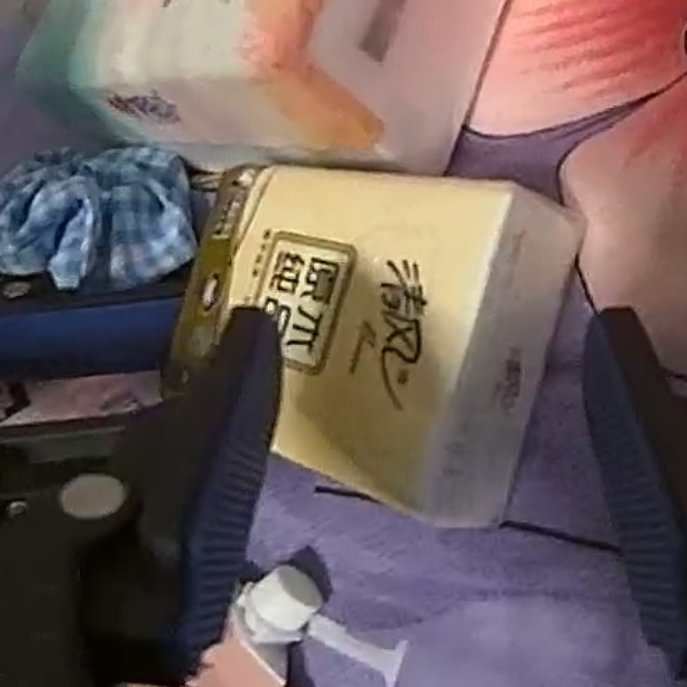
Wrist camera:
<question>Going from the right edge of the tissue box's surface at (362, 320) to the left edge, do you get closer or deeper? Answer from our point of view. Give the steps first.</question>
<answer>Normal (right, down, forward): (-0.67, -0.18, -0.72)
Result: deeper</answer>
